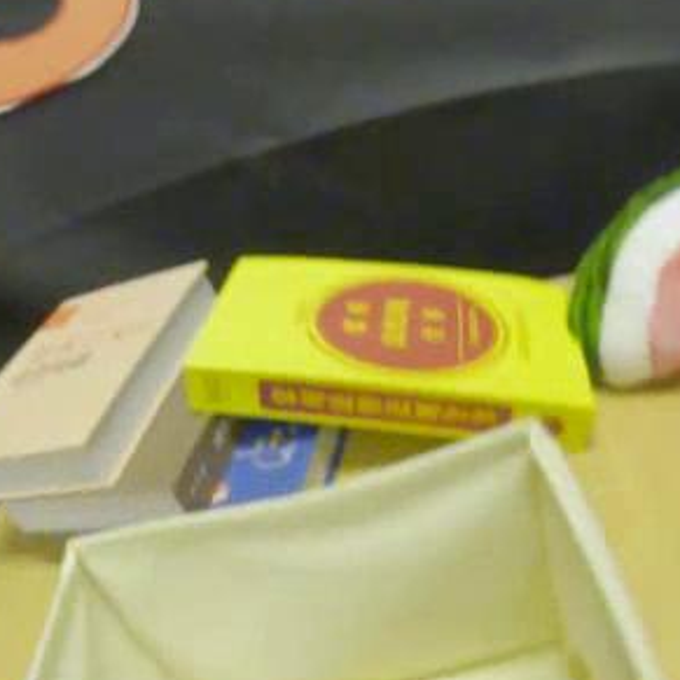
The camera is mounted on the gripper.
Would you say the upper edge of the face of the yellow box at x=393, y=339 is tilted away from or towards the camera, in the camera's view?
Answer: away from the camera
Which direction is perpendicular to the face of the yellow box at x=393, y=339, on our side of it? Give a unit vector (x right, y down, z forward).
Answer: x=0.00, y=-0.78, z=-0.62
